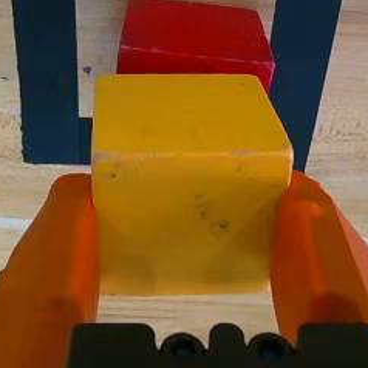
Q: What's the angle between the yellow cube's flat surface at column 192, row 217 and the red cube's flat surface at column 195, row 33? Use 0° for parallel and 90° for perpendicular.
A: 89°
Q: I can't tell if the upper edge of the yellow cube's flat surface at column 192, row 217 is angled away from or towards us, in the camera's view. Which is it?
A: Towards us
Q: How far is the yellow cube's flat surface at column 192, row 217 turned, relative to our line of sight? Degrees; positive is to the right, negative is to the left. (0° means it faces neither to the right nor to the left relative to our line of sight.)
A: 5
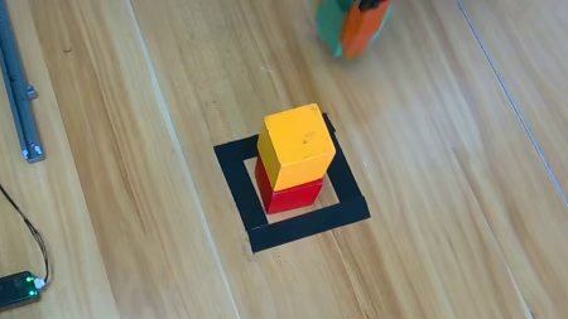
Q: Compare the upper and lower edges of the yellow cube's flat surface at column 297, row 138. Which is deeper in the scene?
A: The upper edge
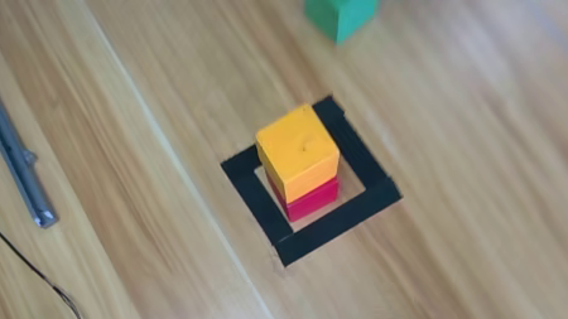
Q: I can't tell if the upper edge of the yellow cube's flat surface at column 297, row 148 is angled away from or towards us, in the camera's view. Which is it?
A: Away from us
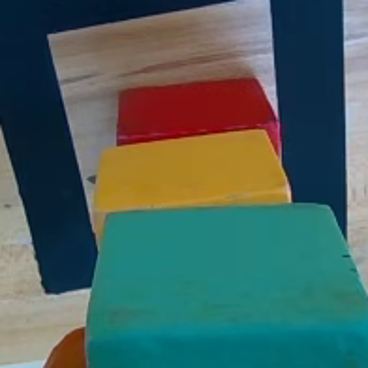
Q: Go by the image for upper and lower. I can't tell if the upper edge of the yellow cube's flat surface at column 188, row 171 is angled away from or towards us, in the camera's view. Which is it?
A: Away from us
